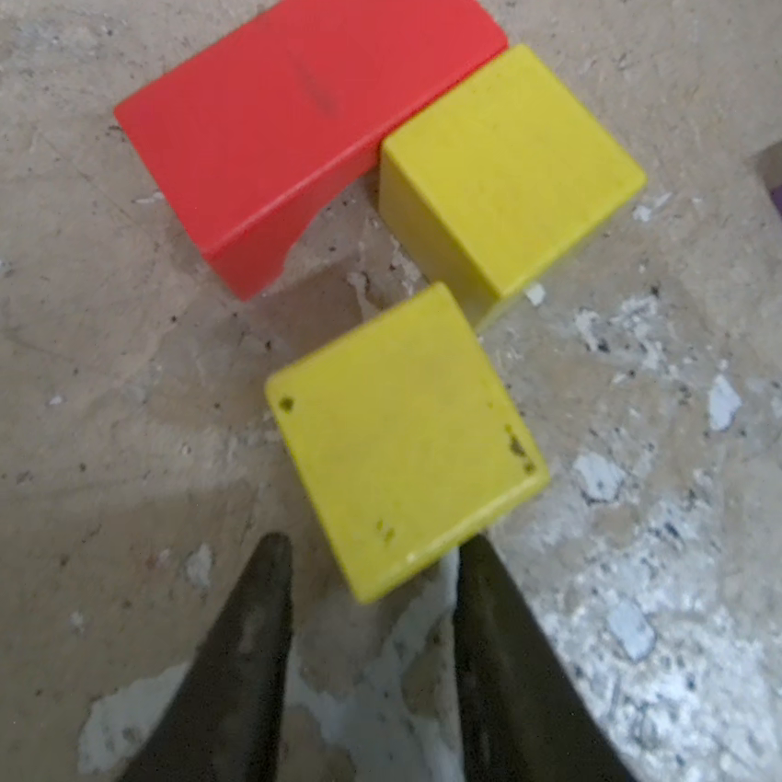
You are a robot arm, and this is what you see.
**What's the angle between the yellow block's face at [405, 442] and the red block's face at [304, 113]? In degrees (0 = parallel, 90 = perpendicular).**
2°

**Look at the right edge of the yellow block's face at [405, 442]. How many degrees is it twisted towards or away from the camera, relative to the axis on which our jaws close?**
1° towards

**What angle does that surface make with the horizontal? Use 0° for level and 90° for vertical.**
2°

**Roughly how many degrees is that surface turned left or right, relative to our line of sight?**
2° right

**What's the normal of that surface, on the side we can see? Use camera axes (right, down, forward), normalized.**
(0.02, -0.12, -0.99)

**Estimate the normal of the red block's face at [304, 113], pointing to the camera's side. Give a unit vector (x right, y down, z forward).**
(0.04, -0.08, -1.00)

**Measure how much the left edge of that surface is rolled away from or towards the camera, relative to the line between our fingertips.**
0°

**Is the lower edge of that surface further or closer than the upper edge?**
closer

